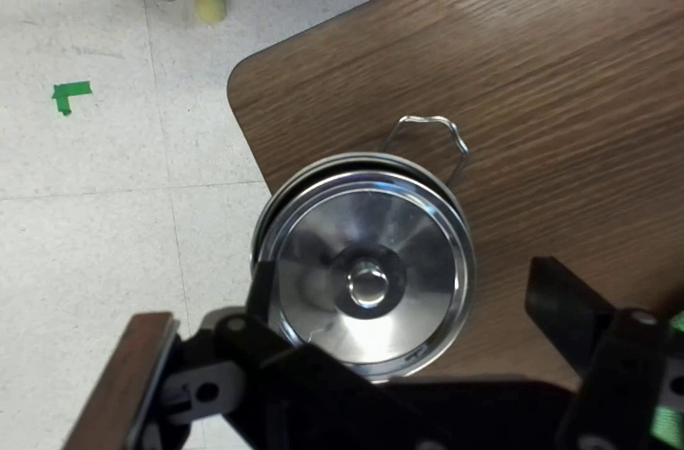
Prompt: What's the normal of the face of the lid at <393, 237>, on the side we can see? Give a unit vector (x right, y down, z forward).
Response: [-0.02, 0.22, -0.97]

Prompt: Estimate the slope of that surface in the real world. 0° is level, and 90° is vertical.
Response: 3 deg

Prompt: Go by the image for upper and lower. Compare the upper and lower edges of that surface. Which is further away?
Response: the lower edge

